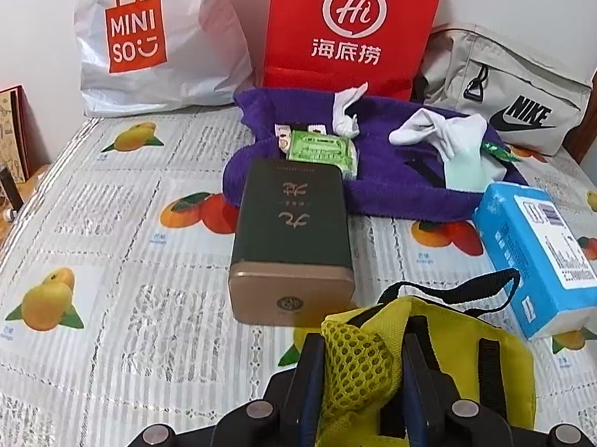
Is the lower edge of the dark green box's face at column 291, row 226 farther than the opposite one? No
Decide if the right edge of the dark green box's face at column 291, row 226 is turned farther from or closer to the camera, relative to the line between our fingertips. Farther
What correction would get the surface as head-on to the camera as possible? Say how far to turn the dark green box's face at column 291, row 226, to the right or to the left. Turn it 5 degrees left
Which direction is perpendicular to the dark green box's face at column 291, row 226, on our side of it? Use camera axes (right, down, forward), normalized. (0.09, -0.69, -0.72)
